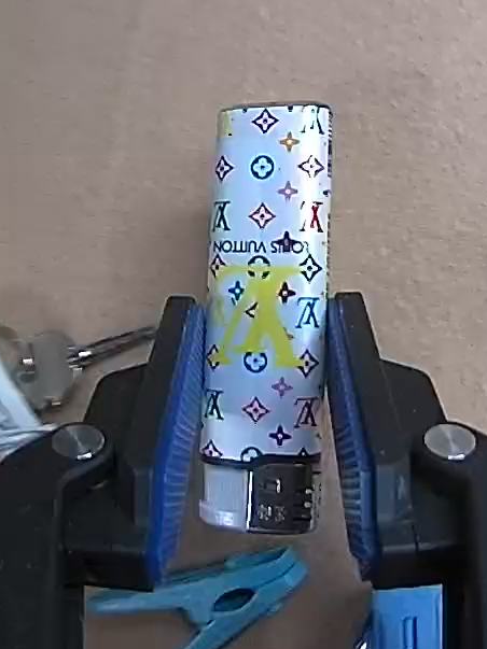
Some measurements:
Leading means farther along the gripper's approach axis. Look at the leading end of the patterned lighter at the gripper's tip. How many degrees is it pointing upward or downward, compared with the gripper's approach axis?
58° up
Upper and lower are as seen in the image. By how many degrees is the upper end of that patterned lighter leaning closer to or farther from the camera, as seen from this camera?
2° farther
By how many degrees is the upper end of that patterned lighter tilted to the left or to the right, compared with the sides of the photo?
2° right
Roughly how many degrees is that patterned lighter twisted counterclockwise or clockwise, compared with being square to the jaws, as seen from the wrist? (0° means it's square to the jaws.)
3° CW
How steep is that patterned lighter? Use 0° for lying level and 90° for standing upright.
3°
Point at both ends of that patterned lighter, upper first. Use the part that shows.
(273, 103) and (254, 532)
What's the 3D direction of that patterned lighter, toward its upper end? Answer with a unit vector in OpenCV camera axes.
(0.05, -1.00, 0.03)
